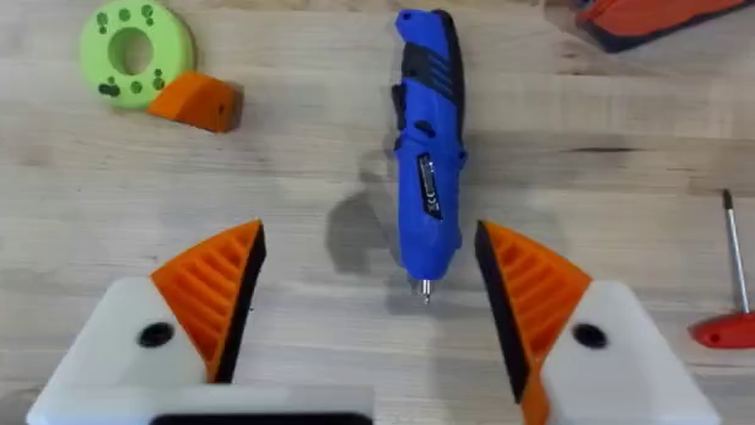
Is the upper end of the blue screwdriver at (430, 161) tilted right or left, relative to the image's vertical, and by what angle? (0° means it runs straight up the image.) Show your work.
Ends: upper (431, 8); lower (429, 302)
Result: 0 degrees
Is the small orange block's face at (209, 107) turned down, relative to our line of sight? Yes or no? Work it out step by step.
Normal (right, down, forward): (0.97, 0.25, -0.06)
Result: yes
